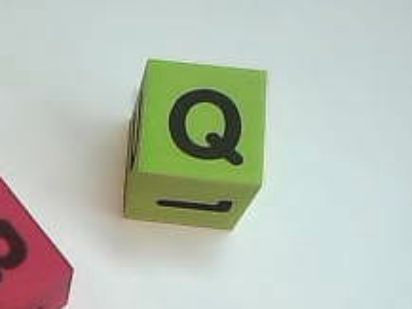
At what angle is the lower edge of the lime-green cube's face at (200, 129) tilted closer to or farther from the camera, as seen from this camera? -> 27° closer
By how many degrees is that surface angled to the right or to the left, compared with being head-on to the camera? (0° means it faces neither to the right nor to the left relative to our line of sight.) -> 12° right
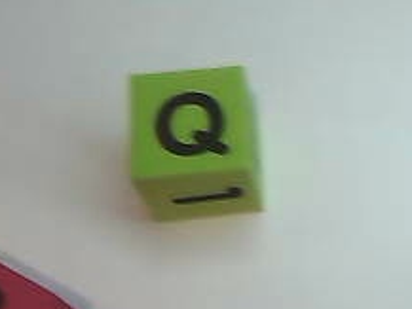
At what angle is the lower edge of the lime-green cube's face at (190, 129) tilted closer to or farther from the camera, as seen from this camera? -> 27° closer
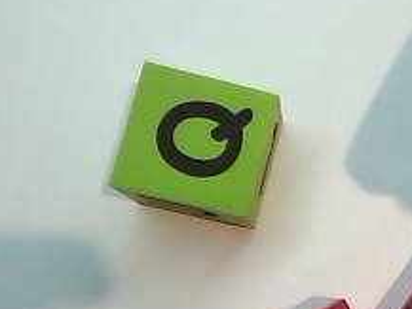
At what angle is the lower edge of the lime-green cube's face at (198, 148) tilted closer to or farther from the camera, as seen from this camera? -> 10° closer
